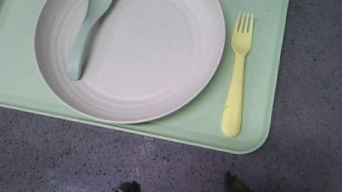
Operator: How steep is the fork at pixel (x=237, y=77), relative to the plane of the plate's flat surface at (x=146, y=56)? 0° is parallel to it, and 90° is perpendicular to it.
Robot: 3 degrees.
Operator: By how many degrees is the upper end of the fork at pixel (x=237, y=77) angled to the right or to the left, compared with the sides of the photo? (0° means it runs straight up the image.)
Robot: To the right by 7 degrees.
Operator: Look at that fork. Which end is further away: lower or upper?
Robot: The upper end.
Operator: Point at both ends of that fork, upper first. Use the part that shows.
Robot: (x=246, y=12) and (x=230, y=136)
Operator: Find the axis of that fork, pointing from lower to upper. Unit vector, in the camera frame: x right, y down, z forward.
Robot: x=0.18, y=-0.91, z=0.38
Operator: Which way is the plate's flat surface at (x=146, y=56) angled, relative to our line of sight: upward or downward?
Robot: Upward.
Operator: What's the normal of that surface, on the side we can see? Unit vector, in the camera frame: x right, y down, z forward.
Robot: x=-0.04, y=-0.34, z=-0.94
